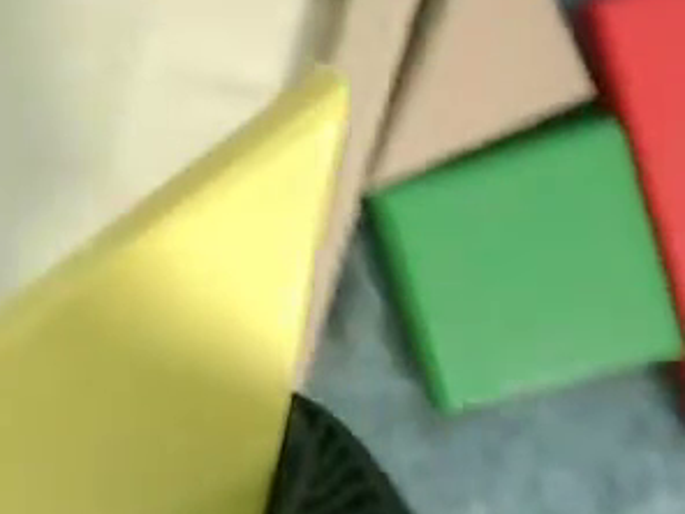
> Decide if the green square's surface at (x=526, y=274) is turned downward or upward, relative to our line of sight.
down
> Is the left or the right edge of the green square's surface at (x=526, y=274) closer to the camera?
left
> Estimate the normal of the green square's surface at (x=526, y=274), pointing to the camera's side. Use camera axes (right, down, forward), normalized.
x=0.17, y=0.15, z=-0.97
